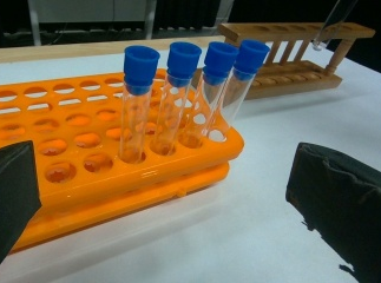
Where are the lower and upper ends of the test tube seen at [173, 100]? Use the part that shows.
[161, 154] and [186, 42]

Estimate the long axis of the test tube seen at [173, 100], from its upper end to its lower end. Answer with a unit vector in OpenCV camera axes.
(-0.22, 0.70, 0.68)

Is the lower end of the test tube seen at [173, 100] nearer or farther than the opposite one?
farther

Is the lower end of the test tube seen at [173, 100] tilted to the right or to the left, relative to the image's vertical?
left

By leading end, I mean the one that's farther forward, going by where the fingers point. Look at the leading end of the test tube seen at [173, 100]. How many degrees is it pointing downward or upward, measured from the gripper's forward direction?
down by 62 degrees

